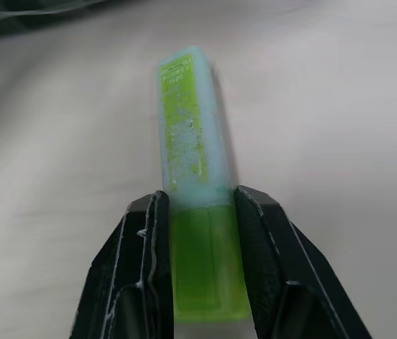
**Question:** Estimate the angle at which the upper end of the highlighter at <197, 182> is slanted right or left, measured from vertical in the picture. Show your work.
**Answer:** Ends: upper <178, 50>; lower <217, 321>
Result: 8 degrees left

